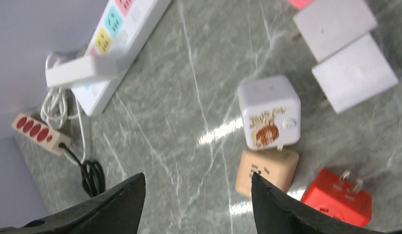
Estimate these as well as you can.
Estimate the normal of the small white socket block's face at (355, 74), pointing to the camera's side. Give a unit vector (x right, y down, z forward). (-0.54, 0.11, -0.83)
